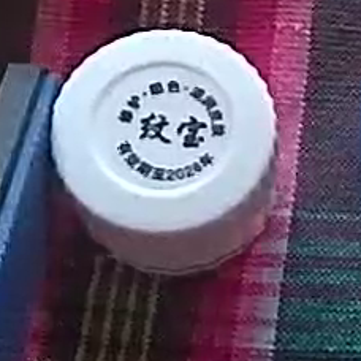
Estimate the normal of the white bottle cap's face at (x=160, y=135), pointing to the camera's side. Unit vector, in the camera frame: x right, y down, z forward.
x=-0.03, y=-0.06, z=-1.00
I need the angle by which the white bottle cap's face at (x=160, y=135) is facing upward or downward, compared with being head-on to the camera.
Up by 6 degrees.
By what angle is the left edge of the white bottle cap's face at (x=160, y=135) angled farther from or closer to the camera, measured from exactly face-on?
Farther by 3 degrees.
